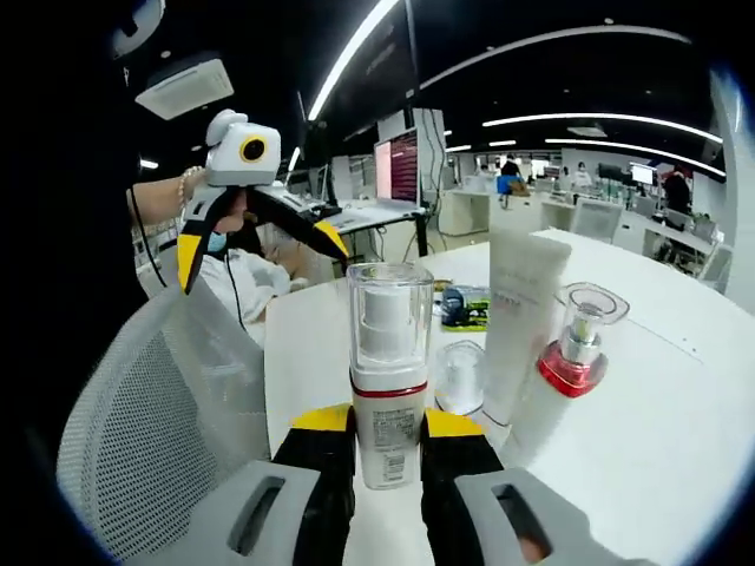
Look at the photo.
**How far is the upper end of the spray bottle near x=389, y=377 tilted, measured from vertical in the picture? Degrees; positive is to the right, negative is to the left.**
2

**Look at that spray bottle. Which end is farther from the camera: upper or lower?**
lower

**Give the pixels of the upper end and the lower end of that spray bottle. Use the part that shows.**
x=393, y=263 and x=386, y=490

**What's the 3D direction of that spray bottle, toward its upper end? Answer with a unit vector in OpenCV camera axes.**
x=0.02, y=-0.98, z=-0.21

